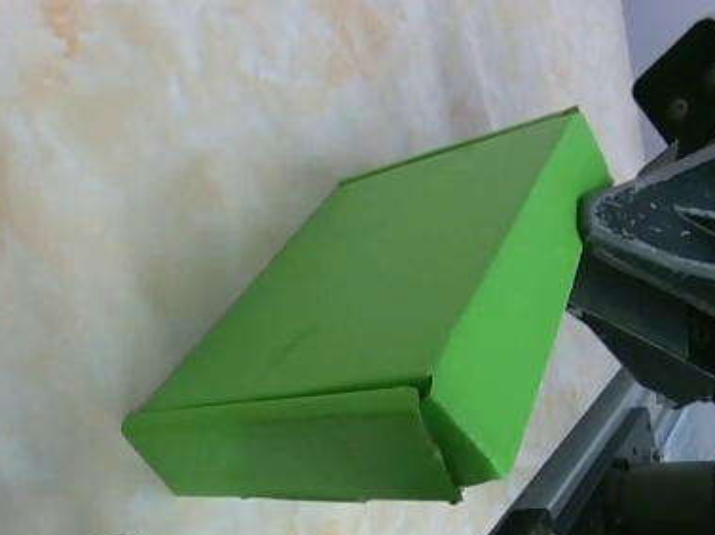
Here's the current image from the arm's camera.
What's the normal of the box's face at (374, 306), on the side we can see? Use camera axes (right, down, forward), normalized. [-0.40, -0.85, -0.35]
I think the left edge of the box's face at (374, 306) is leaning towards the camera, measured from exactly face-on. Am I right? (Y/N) N
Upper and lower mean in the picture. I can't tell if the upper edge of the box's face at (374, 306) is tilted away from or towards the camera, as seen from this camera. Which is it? away from the camera
